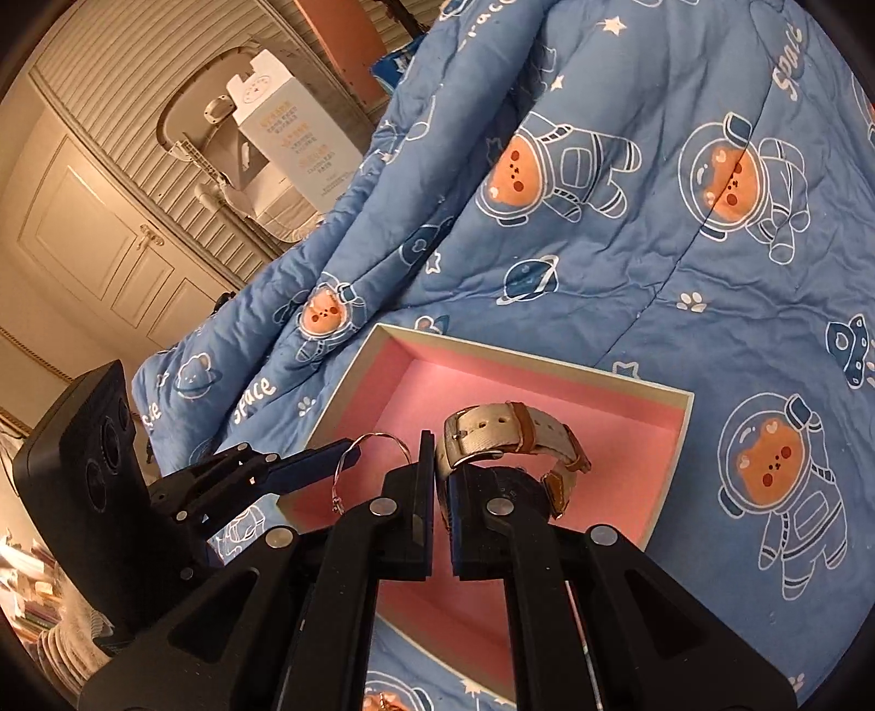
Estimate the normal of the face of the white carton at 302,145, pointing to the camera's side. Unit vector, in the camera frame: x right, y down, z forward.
(0.19, 0.74, -0.64)

